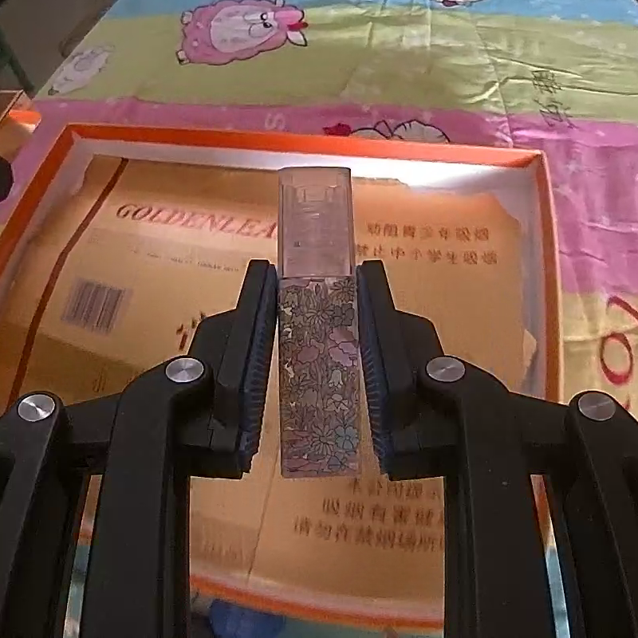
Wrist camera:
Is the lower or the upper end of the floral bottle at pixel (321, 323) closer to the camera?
lower

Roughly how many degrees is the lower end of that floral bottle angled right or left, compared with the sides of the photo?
2° right

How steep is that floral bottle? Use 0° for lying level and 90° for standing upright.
8°

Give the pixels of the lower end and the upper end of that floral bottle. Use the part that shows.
(327, 477) and (315, 168)

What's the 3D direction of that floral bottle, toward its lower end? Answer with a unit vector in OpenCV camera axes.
(0.04, 0.96, -0.27)

